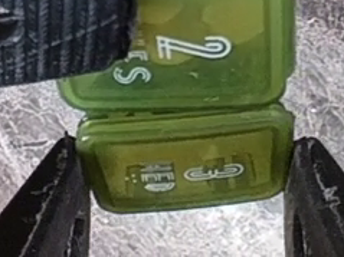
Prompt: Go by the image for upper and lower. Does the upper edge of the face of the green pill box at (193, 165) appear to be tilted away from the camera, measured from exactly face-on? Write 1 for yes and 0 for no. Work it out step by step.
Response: Normal (right, down, forward): [-0.04, 0.69, -0.72]
Result: 0

